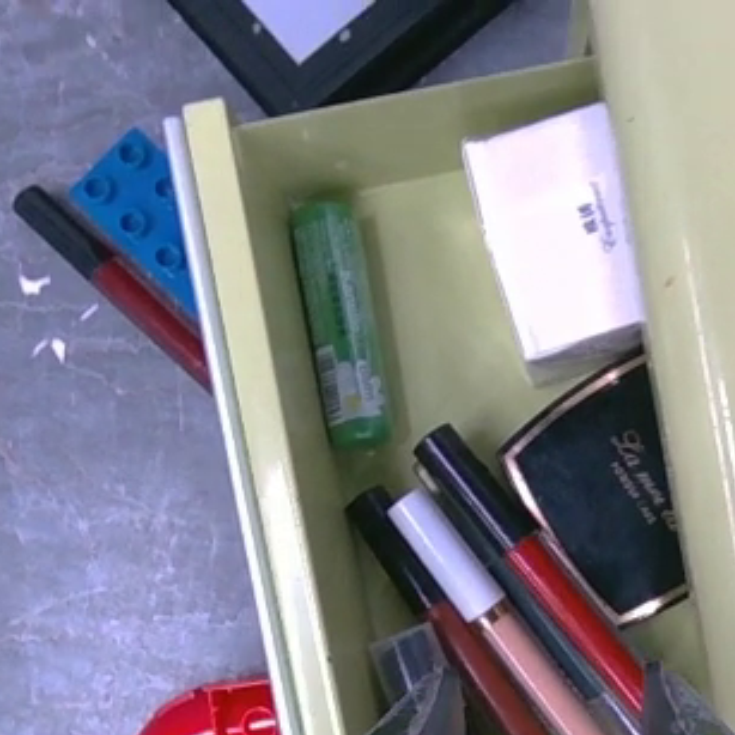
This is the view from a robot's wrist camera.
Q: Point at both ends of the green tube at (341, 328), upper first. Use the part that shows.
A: (320, 200) and (361, 449)
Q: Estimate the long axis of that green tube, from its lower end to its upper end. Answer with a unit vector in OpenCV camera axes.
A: x=-0.15, y=-0.97, z=0.20
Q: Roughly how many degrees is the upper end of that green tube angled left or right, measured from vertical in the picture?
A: 9 degrees left
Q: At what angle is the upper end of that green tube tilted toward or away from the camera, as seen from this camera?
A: 14 degrees away from the camera
